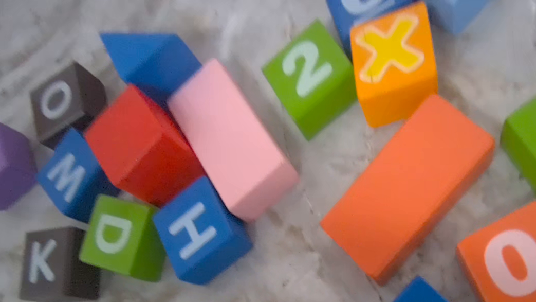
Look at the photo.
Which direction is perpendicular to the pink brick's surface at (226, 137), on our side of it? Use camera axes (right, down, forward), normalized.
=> [-0.47, -0.46, -0.75]
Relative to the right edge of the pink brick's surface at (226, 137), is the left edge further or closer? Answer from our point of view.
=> further
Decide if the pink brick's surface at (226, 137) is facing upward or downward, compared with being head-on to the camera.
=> upward
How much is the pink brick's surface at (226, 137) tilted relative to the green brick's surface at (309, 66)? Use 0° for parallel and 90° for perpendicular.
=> 2°
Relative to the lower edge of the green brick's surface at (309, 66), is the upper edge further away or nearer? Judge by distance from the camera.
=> further away
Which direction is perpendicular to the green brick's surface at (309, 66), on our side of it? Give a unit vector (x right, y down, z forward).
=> [-0.48, -0.43, -0.76]
